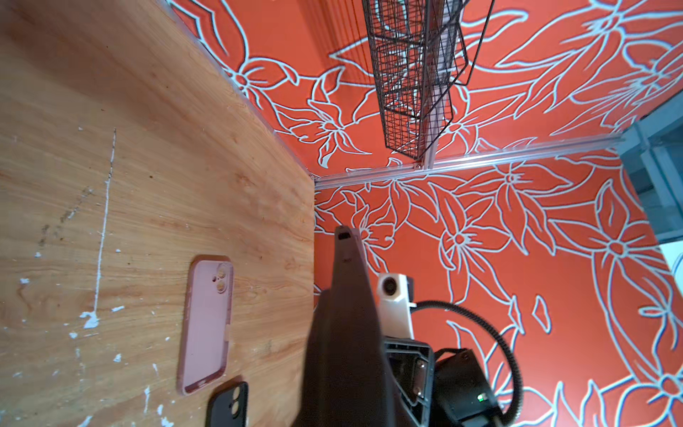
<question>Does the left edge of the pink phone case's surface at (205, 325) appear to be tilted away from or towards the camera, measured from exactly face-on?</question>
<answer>towards</answer>
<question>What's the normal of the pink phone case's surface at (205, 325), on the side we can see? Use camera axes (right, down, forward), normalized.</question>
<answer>[0.96, -0.10, -0.24]</answer>
